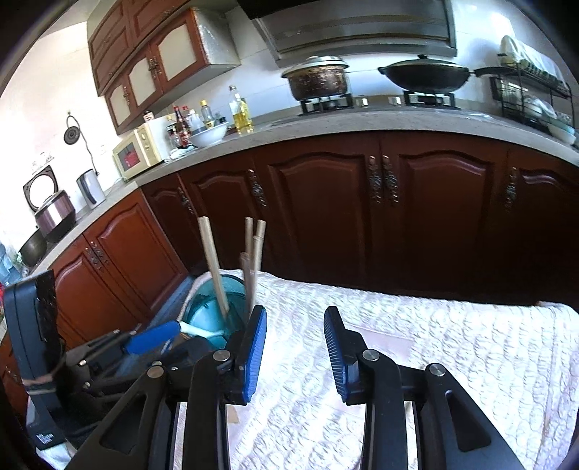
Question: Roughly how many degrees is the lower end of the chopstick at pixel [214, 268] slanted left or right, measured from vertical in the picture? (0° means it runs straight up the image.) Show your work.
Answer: Ends: lower [227, 319]; upper [203, 216]
Result: 13 degrees right

